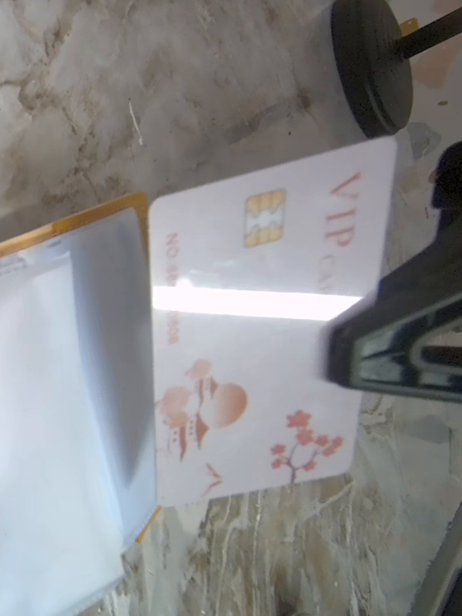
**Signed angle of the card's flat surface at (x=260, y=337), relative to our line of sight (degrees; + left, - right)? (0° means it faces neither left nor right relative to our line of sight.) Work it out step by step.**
Normal (right, down, forward): (0.60, 0.21, -0.77)
Result: -40

